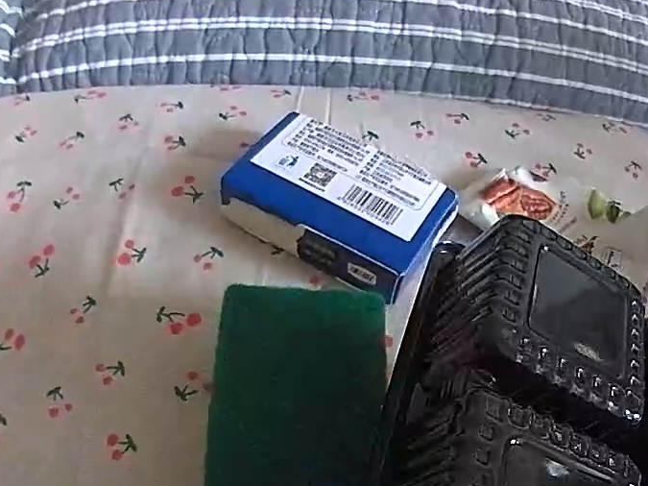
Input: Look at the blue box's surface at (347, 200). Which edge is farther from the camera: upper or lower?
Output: upper
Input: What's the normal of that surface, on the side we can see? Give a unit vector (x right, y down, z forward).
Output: x=0.08, y=-0.59, z=-0.80
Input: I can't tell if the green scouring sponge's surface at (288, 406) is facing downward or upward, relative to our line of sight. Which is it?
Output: up
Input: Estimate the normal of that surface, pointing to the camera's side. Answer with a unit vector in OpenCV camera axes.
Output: x=0.02, y=-0.61, z=-0.79
